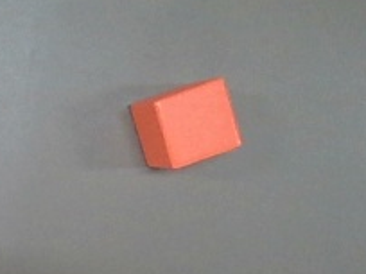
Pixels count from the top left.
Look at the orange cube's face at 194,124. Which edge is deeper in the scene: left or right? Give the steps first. Normal (right, down, forward): (0.38, -0.03, -0.92)
Result: right
